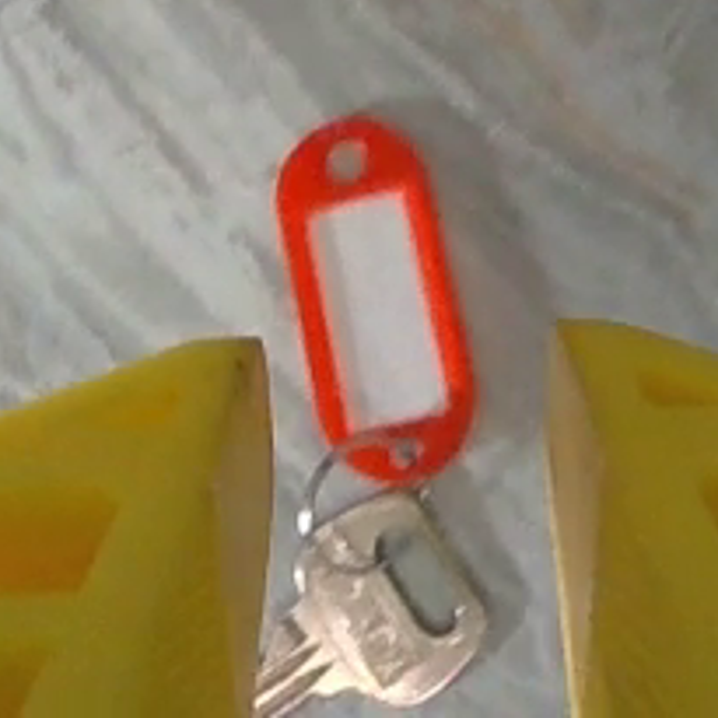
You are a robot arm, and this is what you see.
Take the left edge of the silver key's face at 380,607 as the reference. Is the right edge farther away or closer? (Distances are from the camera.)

closer

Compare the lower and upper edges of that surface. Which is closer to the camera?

upper

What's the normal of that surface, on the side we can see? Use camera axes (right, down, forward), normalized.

(-0.20, 0.09, -0.98)

